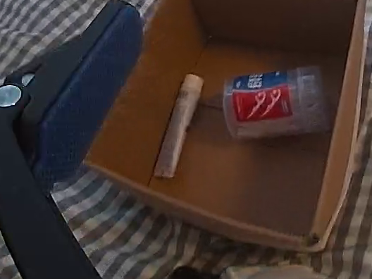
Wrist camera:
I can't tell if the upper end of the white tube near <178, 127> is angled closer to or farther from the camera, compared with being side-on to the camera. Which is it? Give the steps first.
Ends: upper <196, 75>; lower <161, 179>
Axis, lower to upper (right, down, forward): (0.31, -0.93, 0.20)
Result: Farther.
